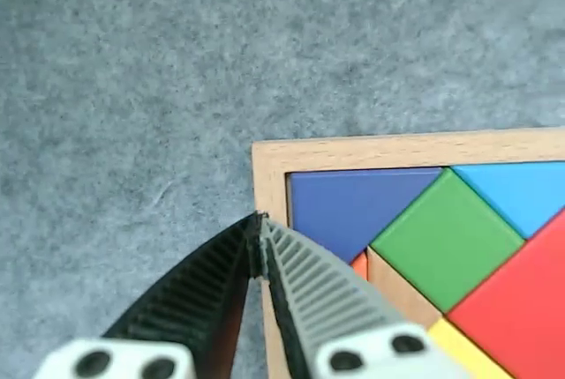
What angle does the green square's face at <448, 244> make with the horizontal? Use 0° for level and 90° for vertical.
1 deg

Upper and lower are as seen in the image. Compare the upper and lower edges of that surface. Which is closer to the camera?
Upper

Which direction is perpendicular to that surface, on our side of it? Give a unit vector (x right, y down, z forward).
[-0.06, 0.21, -0.98]

